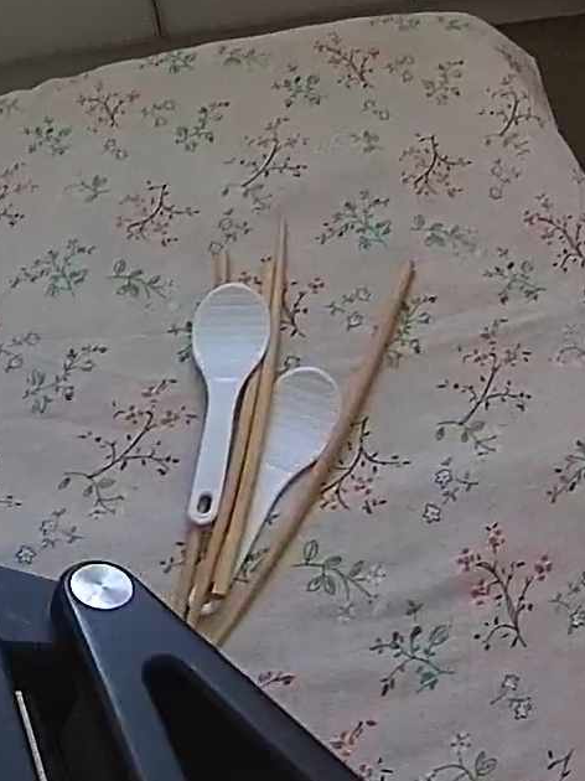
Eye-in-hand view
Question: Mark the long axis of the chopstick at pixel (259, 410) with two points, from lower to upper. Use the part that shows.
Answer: (215, 597) and (281, 220)

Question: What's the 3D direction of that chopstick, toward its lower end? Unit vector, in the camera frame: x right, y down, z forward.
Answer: (-0.08, 0.80, -0.59)

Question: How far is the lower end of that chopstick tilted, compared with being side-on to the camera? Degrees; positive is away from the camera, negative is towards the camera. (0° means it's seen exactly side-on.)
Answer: -37

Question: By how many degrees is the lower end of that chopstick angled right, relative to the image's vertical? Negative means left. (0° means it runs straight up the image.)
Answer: -10

